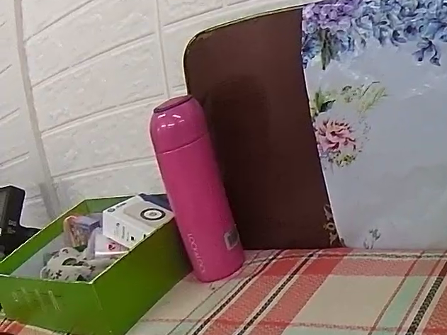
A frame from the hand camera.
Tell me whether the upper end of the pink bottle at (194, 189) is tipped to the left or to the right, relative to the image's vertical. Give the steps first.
Ends: upper (174, 97); lower (221, 280)
Result: to the left
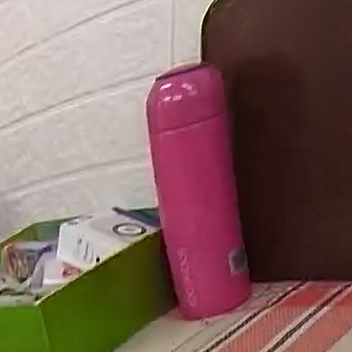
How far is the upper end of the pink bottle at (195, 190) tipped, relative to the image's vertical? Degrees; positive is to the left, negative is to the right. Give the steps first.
Ends: upper (186, 65); lower (215, 315)
Result: 7
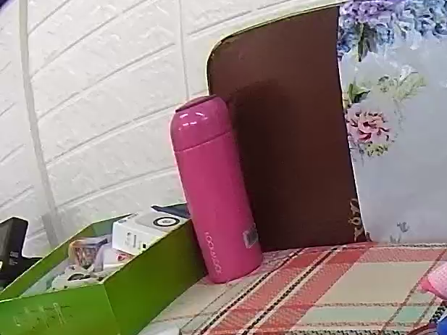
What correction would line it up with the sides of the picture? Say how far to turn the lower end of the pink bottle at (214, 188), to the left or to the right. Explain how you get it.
Ends: lower (238, 277); upper (197, 98)
Result: turn it 13 degrees to the left
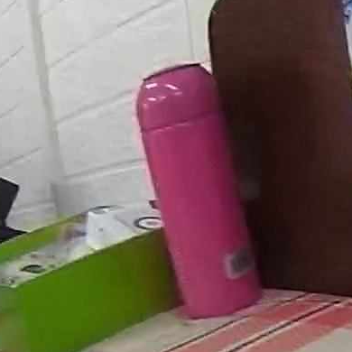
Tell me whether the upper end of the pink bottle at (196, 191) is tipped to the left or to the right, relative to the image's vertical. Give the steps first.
Ends: upper (169, 68); lower (229, 314)
Result: to the left
